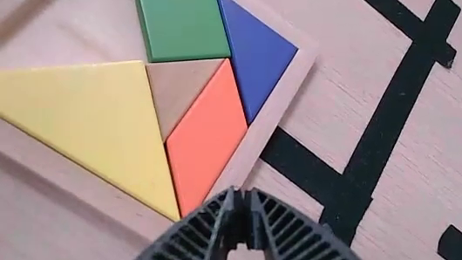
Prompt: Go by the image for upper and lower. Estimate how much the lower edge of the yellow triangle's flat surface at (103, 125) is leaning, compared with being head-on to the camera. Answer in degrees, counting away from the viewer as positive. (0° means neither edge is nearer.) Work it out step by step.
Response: Normal (right, down, forward): [0.24, -0.33, -0.91]
Result: -20

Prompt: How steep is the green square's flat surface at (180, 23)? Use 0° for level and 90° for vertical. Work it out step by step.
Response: Normal (right, down, forward): [0.24, -0.34, -0.91]
Up: [0.26, -0.33, -0.91]
Result: 1°

